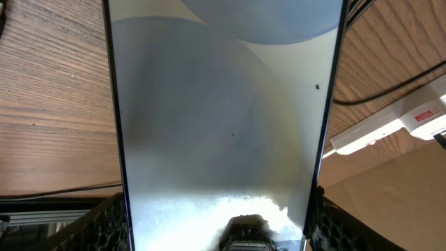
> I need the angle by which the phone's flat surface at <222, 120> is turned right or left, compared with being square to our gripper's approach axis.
0°.
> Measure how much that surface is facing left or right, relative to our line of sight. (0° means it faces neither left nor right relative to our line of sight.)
0°.
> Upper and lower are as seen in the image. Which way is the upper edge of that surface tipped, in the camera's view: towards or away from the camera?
Towards.
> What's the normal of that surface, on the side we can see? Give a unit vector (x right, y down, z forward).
x=0.00, y=0.42, z=-0.91
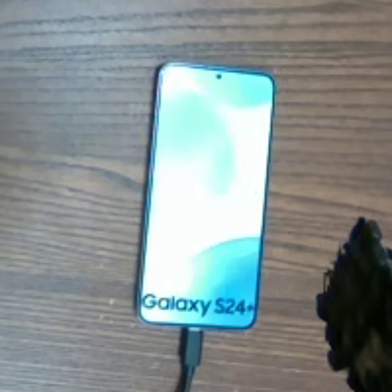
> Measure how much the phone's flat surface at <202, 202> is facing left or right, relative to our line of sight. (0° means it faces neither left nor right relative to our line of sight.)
Right by 20°.
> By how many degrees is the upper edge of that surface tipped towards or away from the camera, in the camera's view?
Towards by 11°.
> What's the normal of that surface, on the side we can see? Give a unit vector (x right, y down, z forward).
x=0.32, y=0.16, z=-0.93
